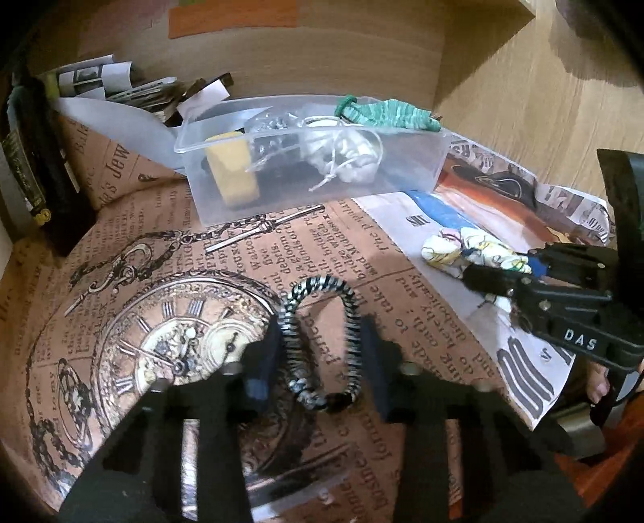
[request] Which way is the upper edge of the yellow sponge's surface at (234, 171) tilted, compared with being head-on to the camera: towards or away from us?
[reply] Towards us
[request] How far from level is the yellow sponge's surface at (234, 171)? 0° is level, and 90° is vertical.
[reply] 83°
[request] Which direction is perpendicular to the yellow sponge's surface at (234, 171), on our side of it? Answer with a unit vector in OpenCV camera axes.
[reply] x=0.40, y=0.74, z=-0.54
